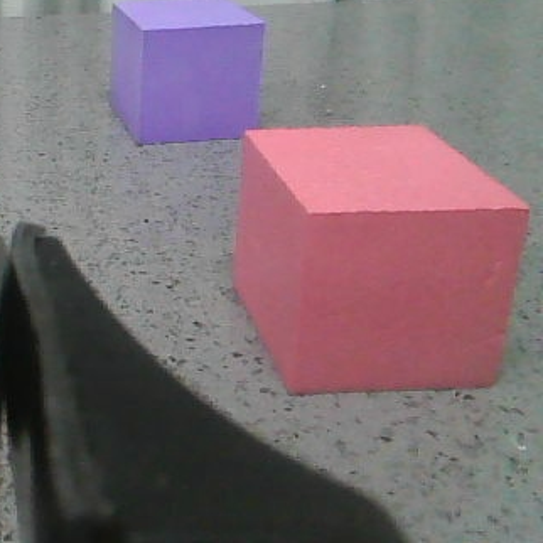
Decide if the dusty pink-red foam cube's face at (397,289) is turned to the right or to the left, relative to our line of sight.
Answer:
right
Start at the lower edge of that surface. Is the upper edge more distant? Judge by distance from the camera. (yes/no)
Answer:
no
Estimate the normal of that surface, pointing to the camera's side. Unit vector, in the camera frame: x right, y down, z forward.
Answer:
[0.28, 0.52, -0.81]
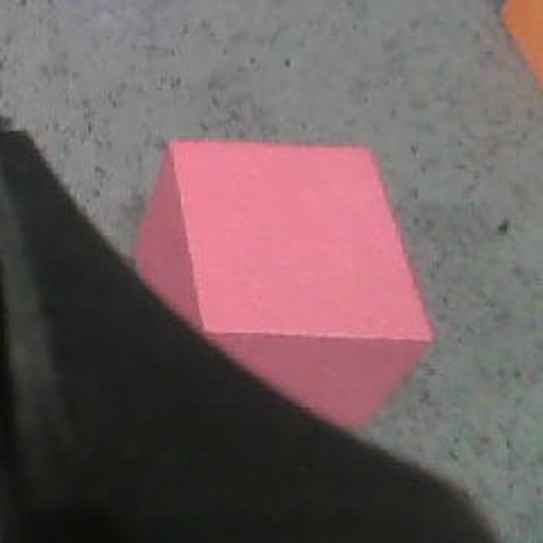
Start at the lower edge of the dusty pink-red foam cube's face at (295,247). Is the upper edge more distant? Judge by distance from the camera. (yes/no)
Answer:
yes
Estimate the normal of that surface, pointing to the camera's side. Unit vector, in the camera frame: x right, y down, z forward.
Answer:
[0.26, -0.50, -0.83]
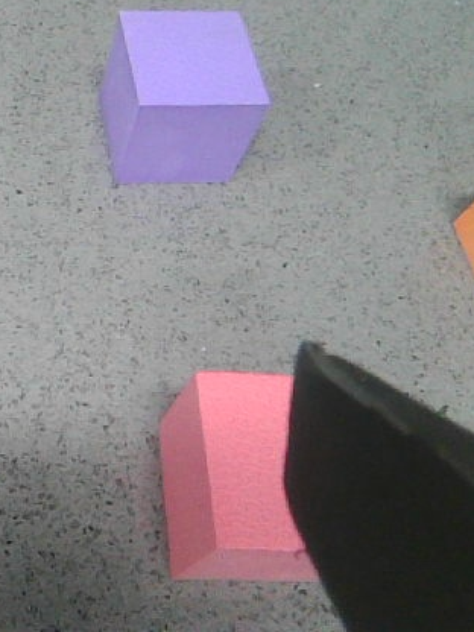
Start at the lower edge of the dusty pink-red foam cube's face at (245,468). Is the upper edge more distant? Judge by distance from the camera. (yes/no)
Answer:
yes
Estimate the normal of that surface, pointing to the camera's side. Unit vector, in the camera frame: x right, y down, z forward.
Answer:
[0.29, -0.44, -0.85]
